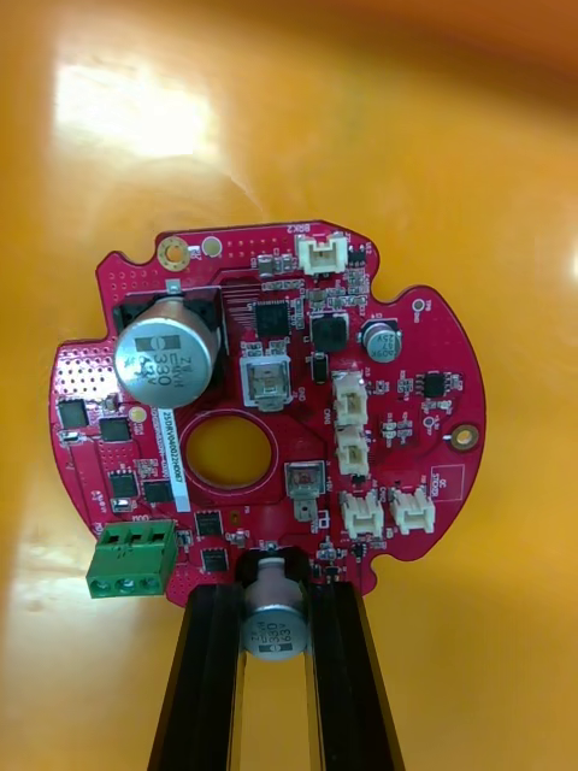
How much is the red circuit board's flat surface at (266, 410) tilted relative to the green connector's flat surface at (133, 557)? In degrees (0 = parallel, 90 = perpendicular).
83 degrees

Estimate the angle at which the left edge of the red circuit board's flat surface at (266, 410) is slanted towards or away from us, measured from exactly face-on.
Towards us by 3 degrees

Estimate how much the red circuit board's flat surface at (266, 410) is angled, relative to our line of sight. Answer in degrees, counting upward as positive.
-20

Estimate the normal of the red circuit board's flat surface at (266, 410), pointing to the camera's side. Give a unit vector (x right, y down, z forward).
(0.09, 0.30, -0.95)

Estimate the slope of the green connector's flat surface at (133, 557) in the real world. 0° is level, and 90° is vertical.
80 degrees

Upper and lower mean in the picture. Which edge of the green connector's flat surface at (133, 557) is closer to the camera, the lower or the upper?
The lower edge

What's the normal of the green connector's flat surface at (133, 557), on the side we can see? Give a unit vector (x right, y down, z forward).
(0.04, -0.91, -0.41)

